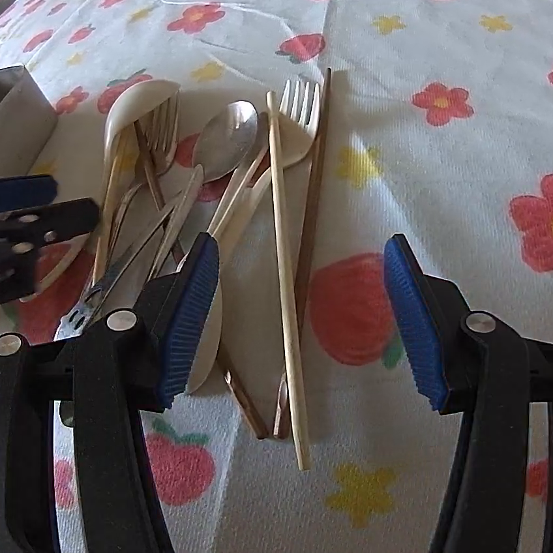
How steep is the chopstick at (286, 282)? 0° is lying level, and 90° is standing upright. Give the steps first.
Ends: upper (271, 91); lower (304, 469)
Axis, lower to upper (right, down, forward): x=-0.06, y=-0.91, z=0.40
Up: x=-0.24, y=-0.40, z=-0.89
Result: 1°
